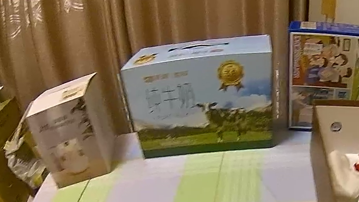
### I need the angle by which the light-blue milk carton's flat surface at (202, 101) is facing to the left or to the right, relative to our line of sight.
Left by 8°.

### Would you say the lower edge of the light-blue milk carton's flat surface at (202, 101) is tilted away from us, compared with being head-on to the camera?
Yes.

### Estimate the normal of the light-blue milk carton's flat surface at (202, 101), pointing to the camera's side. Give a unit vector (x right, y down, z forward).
[-0.19, 0.41, -0.89]

